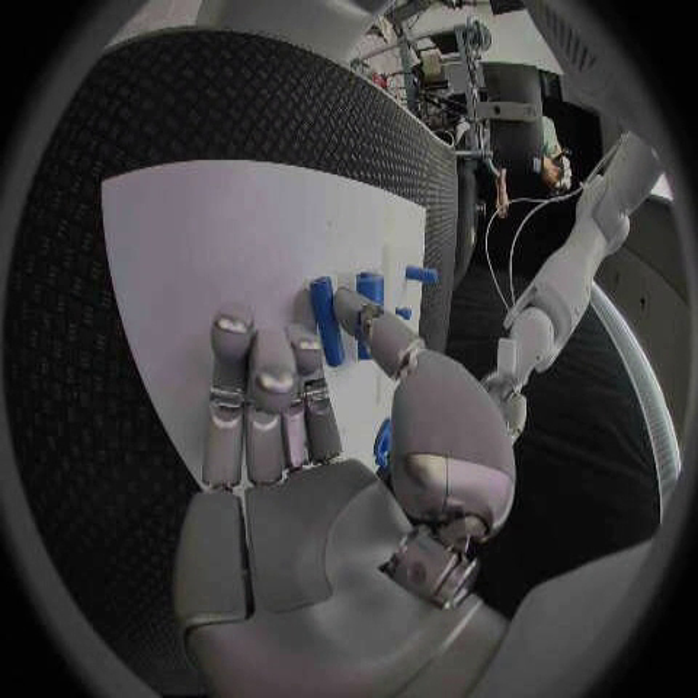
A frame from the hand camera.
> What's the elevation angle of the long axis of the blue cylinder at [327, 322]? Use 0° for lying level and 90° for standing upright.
2°
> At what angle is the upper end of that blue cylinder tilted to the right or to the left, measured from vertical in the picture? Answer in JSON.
{"direction": "left", "degrees": 14}
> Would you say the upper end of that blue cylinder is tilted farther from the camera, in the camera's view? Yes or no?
no
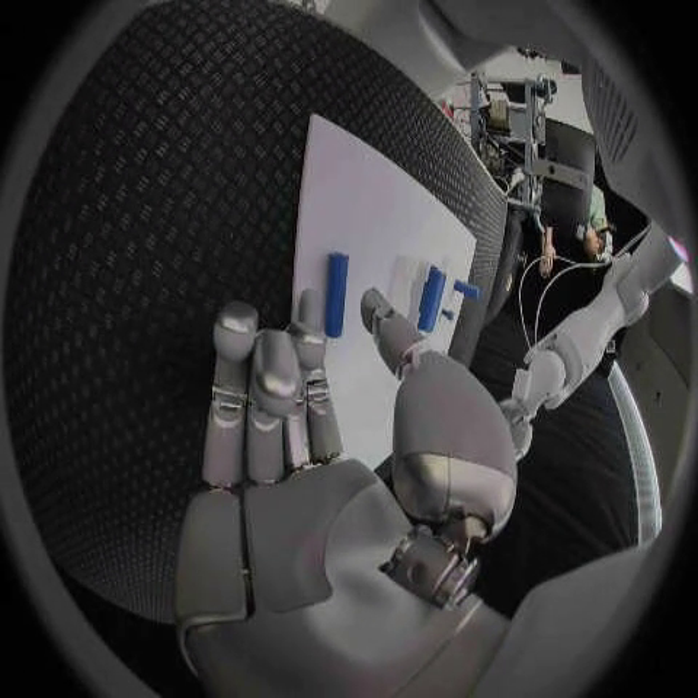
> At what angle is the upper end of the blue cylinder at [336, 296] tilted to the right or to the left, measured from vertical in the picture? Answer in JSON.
{"direction": "right", "degrees": 4}
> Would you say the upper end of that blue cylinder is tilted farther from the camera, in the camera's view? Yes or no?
no
